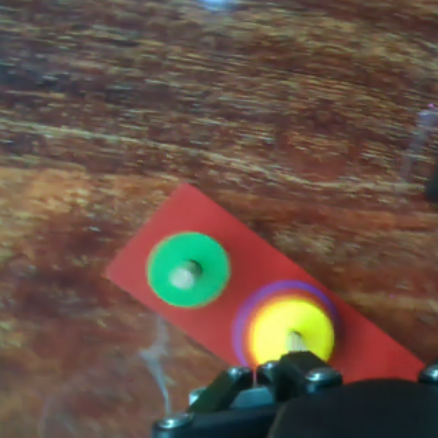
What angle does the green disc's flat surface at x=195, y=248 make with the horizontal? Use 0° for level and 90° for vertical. 1°
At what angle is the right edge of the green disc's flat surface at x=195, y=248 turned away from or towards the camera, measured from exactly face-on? 3° towards the camera
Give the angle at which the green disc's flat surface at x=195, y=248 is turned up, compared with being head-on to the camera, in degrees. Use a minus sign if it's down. -4
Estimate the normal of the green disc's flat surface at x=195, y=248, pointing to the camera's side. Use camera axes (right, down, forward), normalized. [-0.01, 0.03, -1.00]
